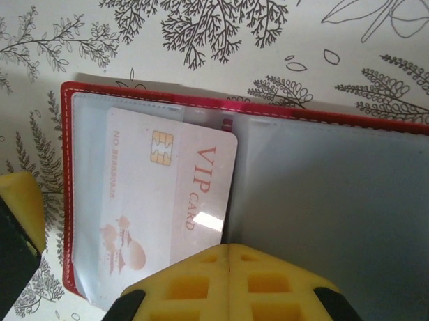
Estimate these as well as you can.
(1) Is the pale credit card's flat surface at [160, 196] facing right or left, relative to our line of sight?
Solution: Left.
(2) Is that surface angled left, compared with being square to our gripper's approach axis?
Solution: Yes.
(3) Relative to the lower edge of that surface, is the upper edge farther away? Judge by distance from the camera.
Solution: No.
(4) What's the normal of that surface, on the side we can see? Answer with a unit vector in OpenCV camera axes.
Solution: [-0.44, 0.16, -0.89]
